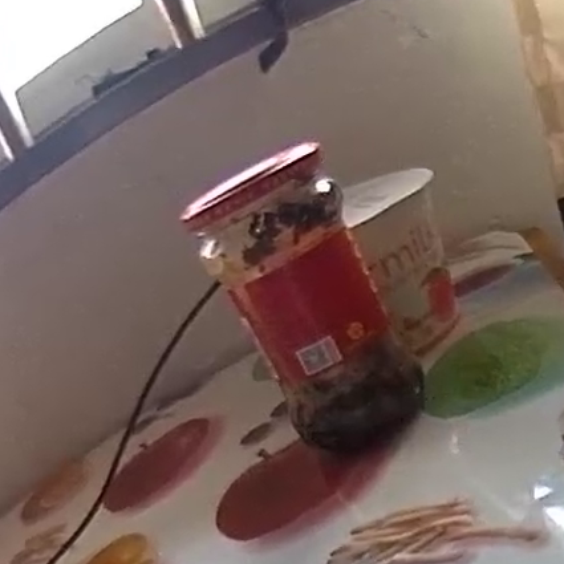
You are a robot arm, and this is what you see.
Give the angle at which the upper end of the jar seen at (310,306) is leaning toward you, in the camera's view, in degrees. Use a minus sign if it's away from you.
15
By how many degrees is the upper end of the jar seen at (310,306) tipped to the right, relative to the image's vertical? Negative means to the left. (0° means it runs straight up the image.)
-24
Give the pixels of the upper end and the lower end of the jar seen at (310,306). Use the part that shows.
(250,167) and (374,446)
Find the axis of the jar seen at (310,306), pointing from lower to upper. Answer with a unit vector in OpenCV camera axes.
(-0.43, -0.88, -0.20)
